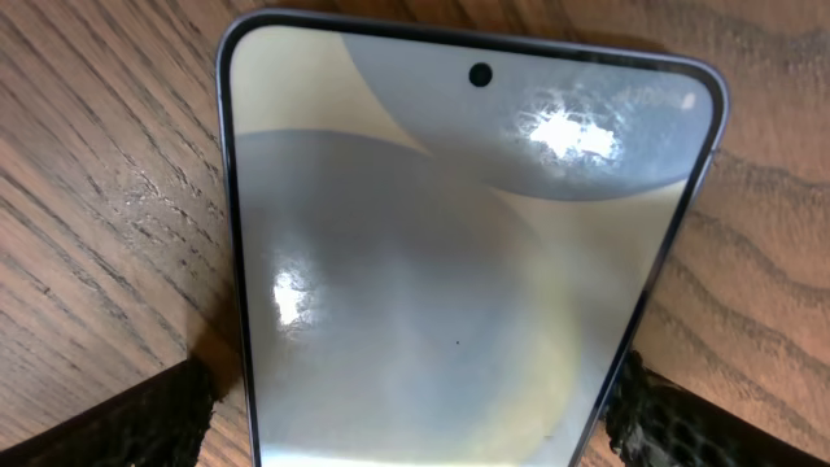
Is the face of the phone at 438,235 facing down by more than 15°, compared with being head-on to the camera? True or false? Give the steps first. Normal (right, down, forward): x=-0.01, y=0.41, z=-0.91
Result: true
